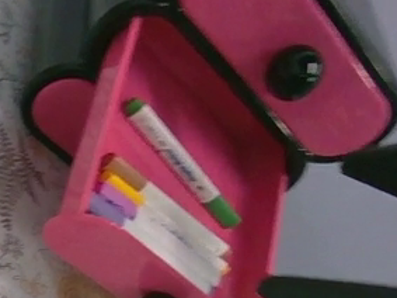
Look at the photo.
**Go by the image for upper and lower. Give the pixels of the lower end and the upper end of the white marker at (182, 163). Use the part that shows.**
(234, 226) and (129, 99)

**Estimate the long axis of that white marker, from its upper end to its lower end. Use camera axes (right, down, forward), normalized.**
[0.56, 0.69, 0.46]

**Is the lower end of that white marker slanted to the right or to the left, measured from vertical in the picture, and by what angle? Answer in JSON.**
{"direction": "right", "degrees": 40}

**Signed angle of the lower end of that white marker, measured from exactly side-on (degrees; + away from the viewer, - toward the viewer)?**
28

